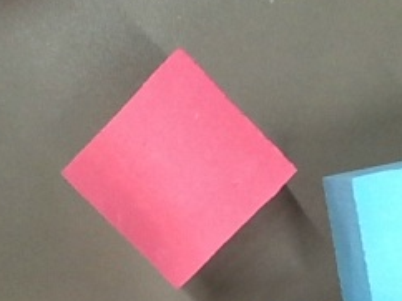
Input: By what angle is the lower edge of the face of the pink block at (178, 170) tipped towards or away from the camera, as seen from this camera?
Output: 1° towards the camera
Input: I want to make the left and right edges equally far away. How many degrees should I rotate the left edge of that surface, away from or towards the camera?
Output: turn it 2° towards the camera
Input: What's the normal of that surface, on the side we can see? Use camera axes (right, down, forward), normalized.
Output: x=-0.01, y=-0.04, z=-1.00
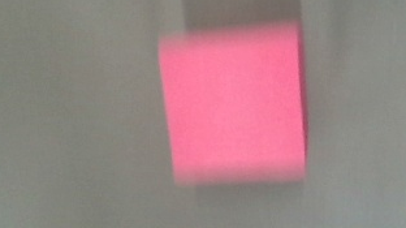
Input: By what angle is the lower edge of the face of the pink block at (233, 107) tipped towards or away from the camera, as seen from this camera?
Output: 11° away from the camera
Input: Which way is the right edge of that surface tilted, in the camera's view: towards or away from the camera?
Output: towards the camera
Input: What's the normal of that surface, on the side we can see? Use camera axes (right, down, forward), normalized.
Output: x=-0.22, y=0.20, z=-0.95
